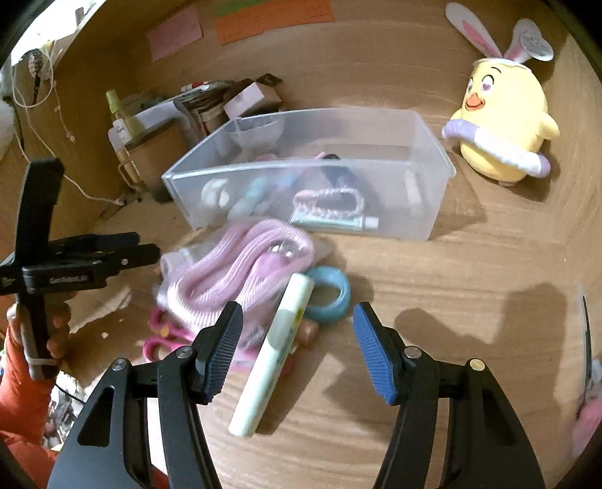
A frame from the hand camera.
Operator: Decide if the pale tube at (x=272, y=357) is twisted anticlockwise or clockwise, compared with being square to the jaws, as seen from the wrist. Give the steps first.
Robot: Ends: upper (x=304, y=274); lower (x=239, y=438)
Axis, lower to upper (right, down, forward): x=0.33, y=-0.83, z=0.45
Fingers: x=-0.02, y=-0.23, z=0.97
Result: clockwise
